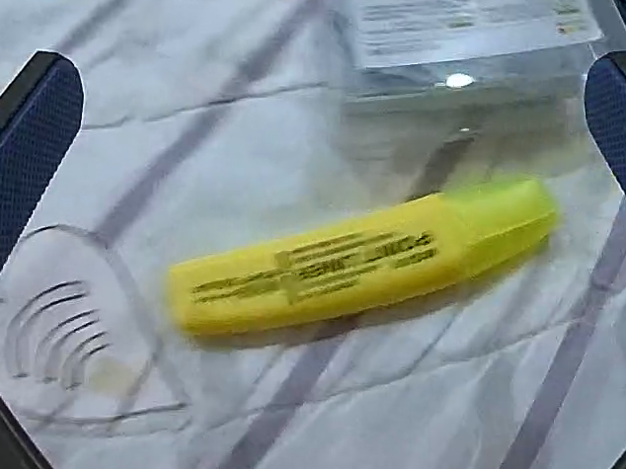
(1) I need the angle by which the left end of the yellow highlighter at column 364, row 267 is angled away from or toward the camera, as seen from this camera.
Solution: 4° toward.
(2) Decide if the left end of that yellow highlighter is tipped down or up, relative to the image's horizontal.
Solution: Down.
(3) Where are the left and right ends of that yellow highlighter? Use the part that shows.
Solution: column 165, row 304 and column 556, row 203
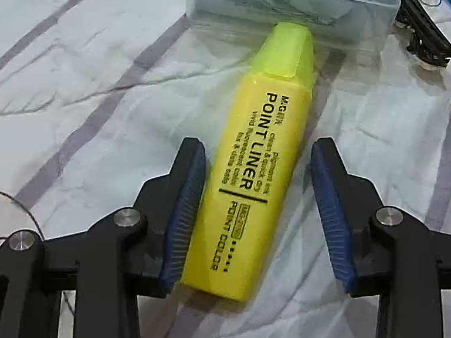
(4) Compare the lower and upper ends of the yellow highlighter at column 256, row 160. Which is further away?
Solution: Upper.
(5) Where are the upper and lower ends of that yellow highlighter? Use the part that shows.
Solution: column 295, row 24 and column 213, row 294
